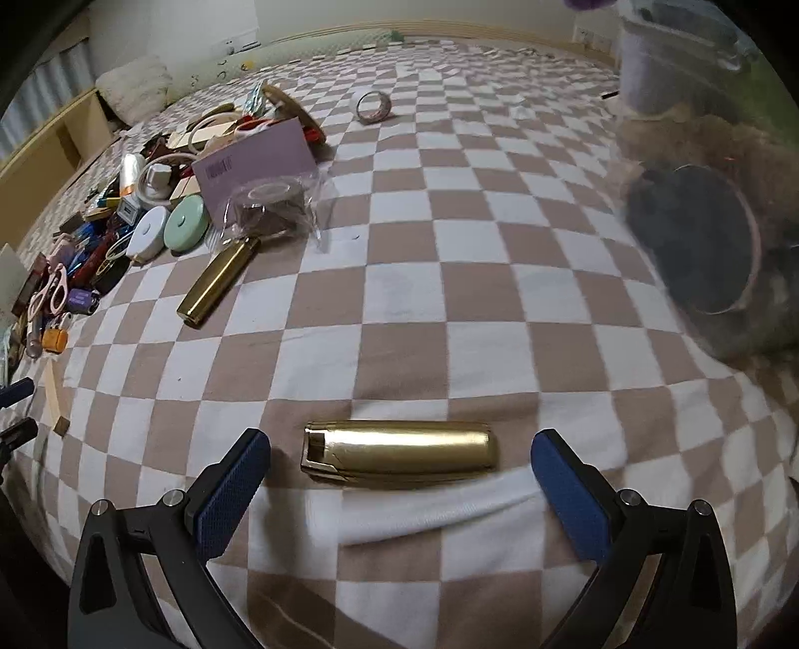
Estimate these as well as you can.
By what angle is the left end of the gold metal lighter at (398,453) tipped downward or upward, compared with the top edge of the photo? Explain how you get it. Ends: left (300,452); right (496,446)
Result: 2 deg down.
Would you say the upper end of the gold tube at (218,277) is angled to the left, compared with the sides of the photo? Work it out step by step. Ends: upper (254,235); lower (185,322)
Result: No.
